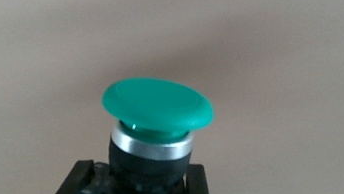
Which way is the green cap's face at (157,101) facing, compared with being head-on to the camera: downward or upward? up
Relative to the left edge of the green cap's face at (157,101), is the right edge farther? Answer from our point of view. yes
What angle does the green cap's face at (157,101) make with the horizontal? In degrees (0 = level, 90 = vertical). 85 degrees
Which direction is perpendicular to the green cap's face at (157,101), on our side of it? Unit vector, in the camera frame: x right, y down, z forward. [0.09, -0.88, -0.46]
